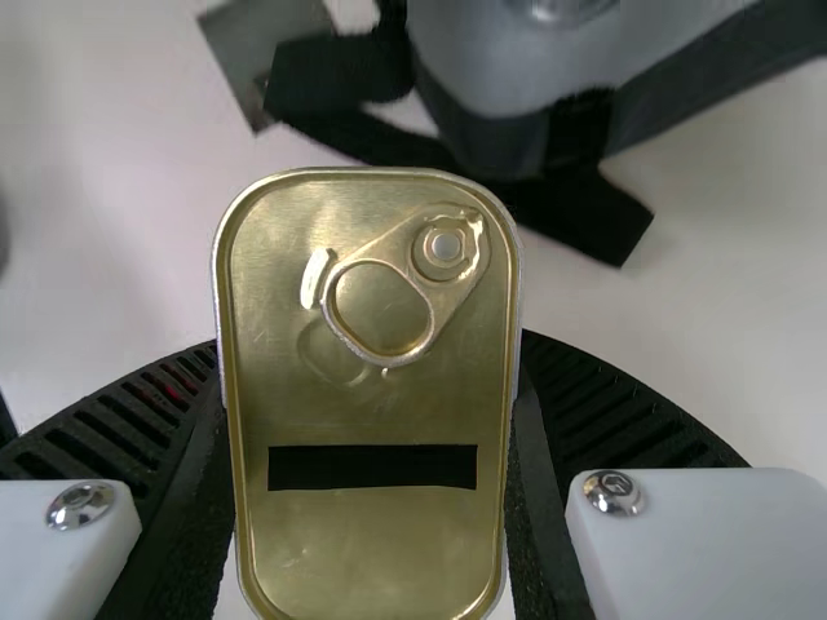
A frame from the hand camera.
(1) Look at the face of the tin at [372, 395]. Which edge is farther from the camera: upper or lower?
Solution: Lower
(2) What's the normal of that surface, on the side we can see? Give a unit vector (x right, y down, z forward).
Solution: (0.01, 0.14, -0.99)
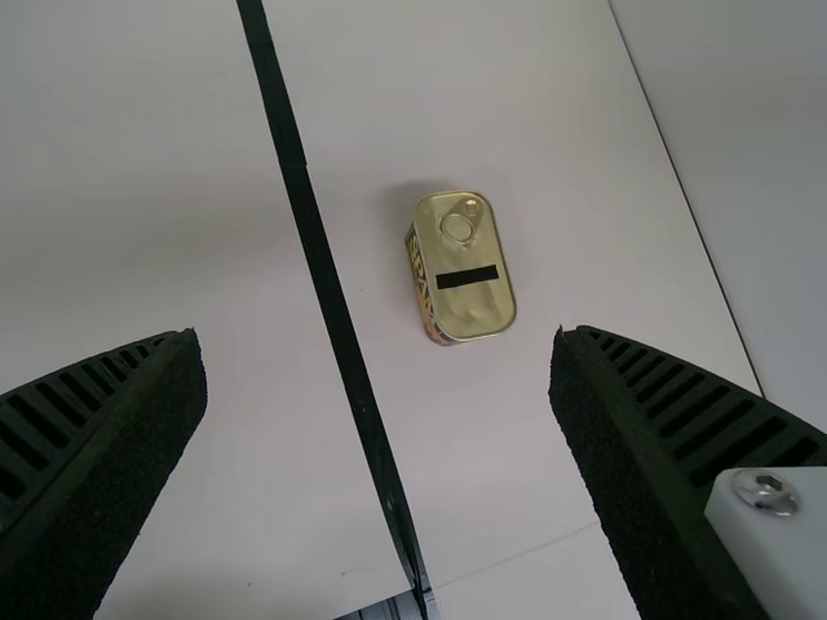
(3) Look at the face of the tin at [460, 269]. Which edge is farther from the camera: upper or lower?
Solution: Upper
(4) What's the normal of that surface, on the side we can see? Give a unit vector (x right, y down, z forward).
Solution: (0.18, -0.18, -0.97)
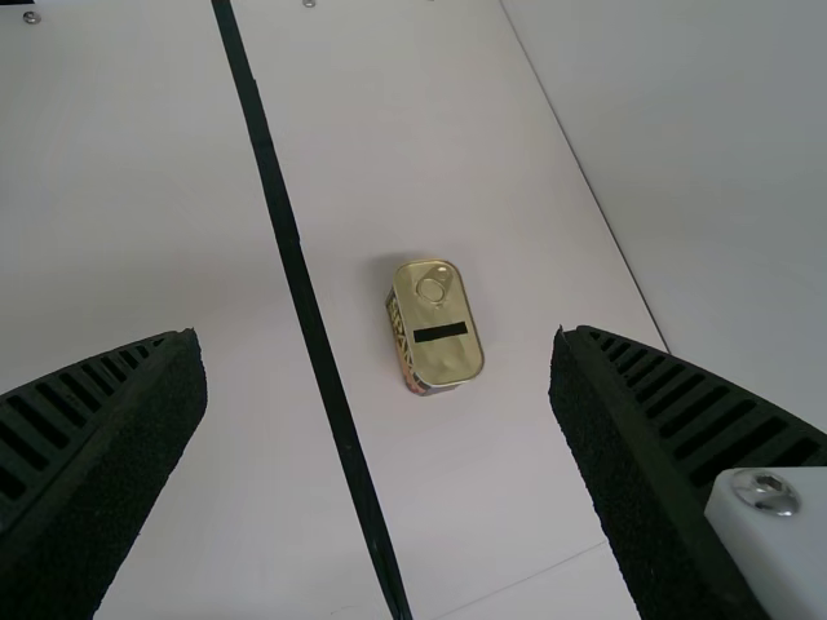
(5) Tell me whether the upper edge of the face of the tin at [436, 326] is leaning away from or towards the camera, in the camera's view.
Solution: Away
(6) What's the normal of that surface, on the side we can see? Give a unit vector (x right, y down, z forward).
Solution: (0.21, -0.34, -0.92)
